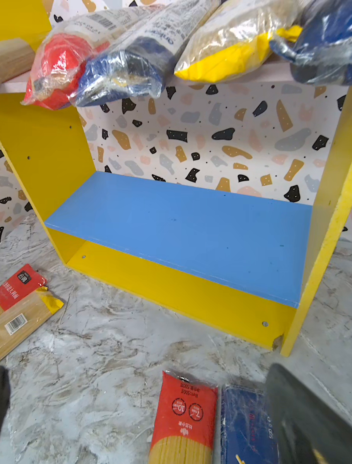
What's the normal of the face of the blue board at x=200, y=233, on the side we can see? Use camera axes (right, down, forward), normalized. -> x=-0.08, y=-0.72, z=-0.69
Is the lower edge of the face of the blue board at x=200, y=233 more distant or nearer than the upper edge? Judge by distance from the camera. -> Nearer.
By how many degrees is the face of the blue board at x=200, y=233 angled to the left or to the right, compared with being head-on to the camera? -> 2 degrees to the left.
